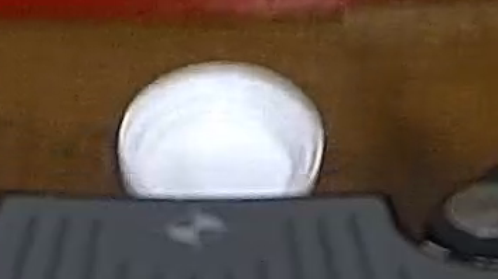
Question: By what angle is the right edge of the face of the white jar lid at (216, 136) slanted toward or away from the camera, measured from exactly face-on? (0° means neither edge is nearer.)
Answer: 2° away

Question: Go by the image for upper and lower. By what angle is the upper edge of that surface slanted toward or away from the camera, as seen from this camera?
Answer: 38° away

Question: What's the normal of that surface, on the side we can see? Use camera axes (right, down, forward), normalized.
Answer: [0.05, -0.62, -0.79]

